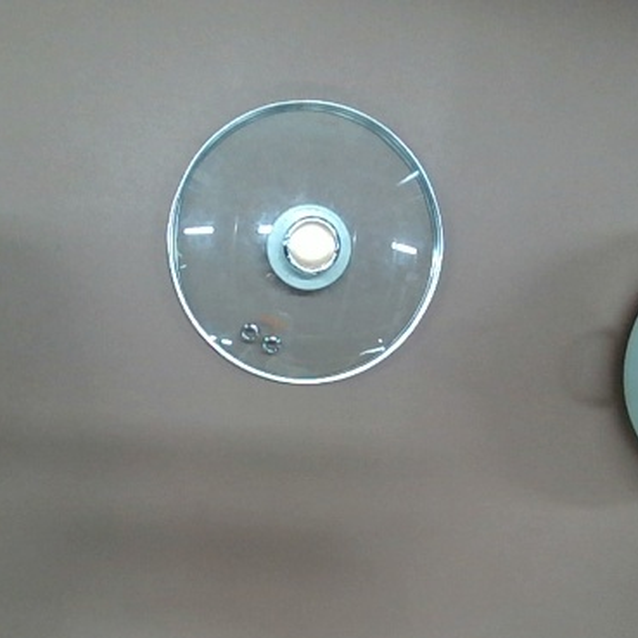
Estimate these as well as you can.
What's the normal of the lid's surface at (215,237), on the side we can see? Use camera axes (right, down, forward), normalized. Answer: x=0.11, y=0.04, z=-0.99
